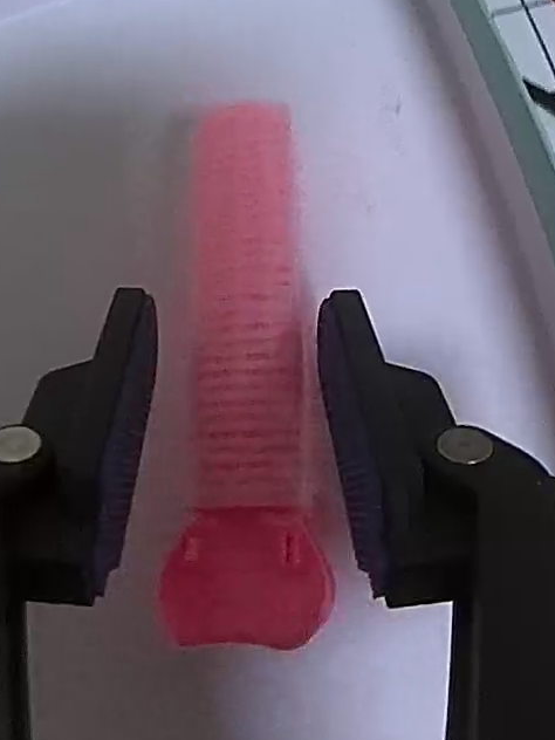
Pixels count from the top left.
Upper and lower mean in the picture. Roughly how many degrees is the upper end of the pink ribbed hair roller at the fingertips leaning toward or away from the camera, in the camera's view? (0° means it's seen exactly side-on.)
18° away from the camera
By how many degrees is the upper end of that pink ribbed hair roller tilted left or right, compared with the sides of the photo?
1° left
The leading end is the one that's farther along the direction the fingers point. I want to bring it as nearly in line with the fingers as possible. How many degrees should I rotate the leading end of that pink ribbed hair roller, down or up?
turn it 39° down
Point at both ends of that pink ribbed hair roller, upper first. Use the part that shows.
(244, 102) and (251, 651)
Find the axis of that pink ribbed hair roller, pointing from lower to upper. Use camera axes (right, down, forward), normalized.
x=-0.03, y=-0.96, z=0.27
